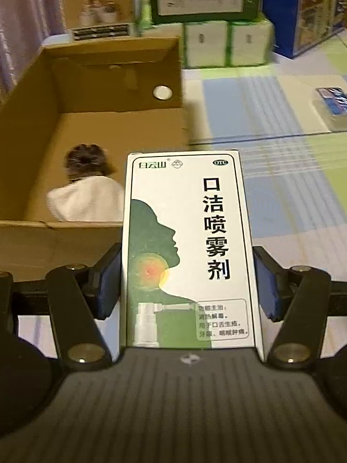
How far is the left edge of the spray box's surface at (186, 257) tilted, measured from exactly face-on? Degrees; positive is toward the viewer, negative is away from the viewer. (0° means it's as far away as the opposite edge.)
-1
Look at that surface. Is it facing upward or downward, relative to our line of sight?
upward
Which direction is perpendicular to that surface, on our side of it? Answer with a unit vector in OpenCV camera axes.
(-0.05, -0.42, -0.91)
